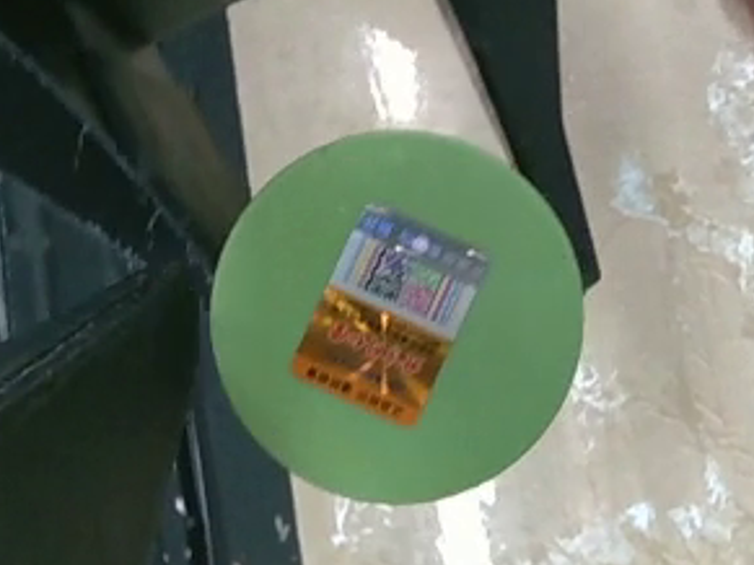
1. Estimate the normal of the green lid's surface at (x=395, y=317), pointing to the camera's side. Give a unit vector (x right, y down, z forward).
[-0.10, 0.05, -0.99]
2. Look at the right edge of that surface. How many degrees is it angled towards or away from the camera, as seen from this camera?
towards the camera by 4 degrees
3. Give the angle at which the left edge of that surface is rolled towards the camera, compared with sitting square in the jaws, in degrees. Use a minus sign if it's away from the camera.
1
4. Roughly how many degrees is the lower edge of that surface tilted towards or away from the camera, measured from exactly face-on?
away from the camera by 5 degrees
